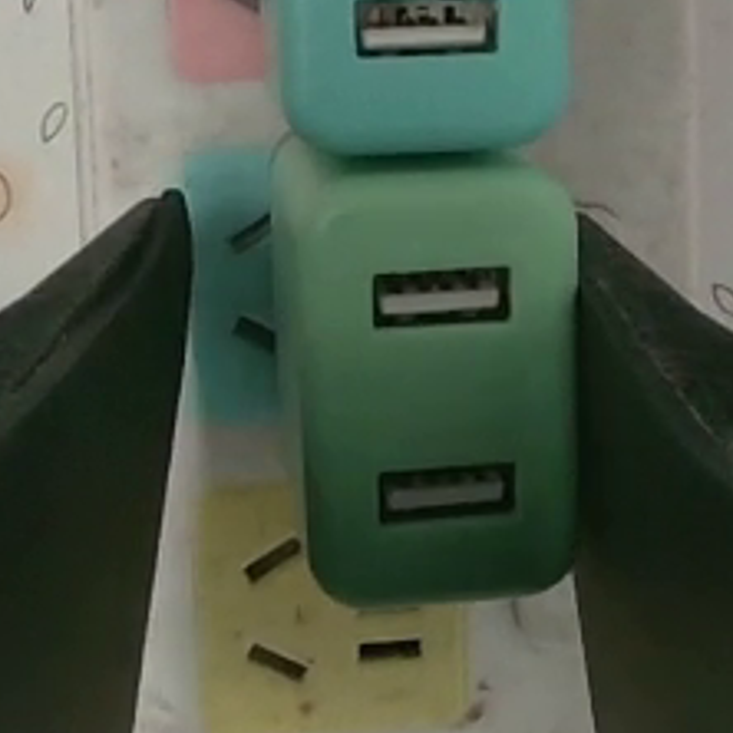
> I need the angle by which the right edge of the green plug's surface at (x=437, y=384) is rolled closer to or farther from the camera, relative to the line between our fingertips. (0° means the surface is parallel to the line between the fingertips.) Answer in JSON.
{"direction": "farther", "degrees": 6}
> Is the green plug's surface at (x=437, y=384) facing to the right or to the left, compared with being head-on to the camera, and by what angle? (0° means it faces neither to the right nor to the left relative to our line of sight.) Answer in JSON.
{"direction": "right", "degrees": 9}
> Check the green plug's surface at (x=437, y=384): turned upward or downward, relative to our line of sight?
Down.
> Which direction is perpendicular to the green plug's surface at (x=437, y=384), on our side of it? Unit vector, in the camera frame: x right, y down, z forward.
[0.10, 0.30, -0.95]
